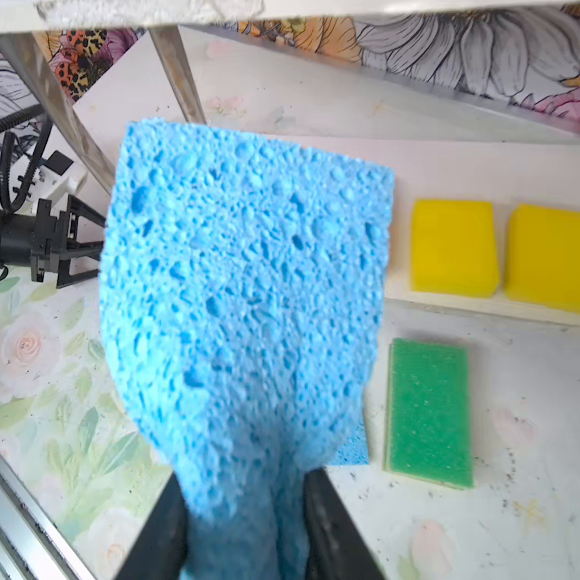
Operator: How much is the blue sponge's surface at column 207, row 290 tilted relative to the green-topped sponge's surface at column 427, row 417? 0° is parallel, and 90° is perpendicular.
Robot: 19 degrees.
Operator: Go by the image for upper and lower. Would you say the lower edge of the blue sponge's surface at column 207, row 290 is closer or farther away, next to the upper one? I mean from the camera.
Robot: Closer.
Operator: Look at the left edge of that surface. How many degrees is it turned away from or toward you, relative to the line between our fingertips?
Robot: 7 degrees toward.
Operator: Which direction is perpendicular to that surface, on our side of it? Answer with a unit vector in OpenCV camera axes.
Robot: (0.22, -0.34, -0.91)
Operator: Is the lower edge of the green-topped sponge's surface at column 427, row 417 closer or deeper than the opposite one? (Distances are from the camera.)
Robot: Closer.
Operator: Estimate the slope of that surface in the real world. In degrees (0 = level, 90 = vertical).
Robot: 0 degrees.
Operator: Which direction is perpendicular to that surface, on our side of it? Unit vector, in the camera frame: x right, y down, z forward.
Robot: (-0.10, -0.41, -0.91)
